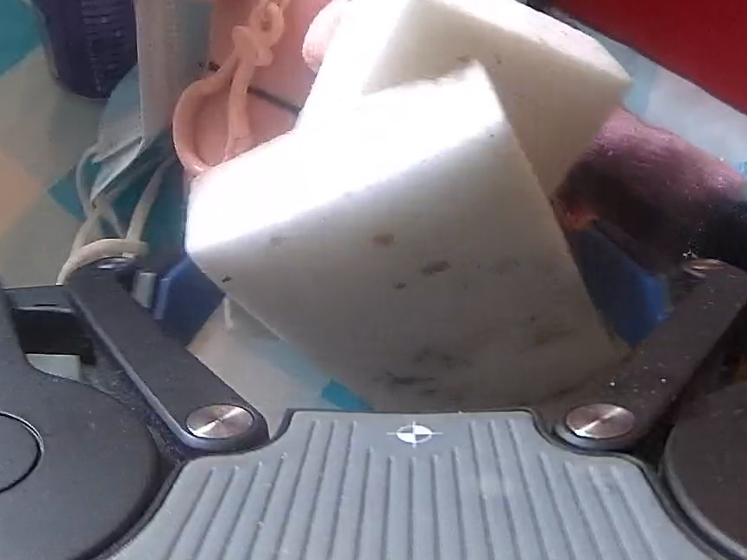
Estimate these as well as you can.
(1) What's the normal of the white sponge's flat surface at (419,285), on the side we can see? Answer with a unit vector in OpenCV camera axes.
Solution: x=0.03, y=0.70, z=-0.72
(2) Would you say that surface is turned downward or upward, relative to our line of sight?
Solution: Down
